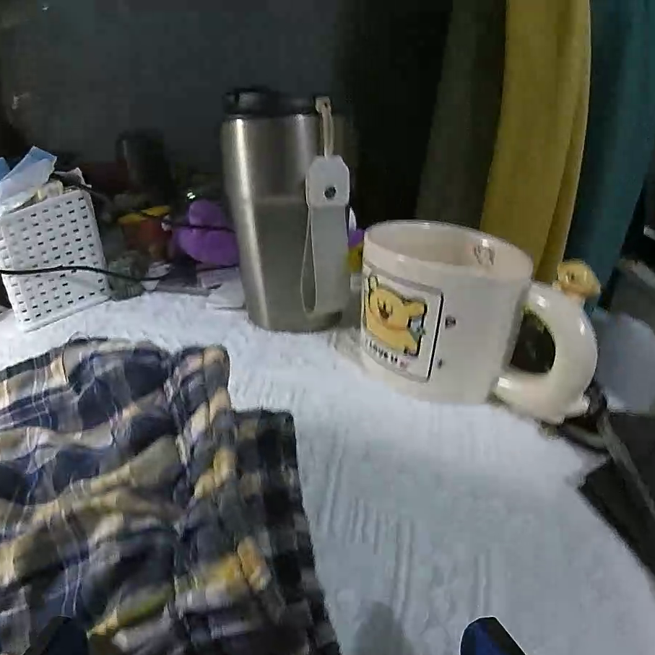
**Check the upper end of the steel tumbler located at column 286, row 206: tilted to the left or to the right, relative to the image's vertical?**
left

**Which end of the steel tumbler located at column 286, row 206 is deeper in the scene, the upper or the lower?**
lower

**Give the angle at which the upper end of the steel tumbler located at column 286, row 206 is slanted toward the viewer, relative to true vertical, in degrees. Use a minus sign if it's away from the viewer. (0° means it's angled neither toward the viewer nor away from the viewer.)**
-4

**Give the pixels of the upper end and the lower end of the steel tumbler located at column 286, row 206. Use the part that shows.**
column 263, row 84 and column 306, row 332

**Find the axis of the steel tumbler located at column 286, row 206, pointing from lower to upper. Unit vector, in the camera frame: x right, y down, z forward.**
[-0.10, -0.91, -0.40]

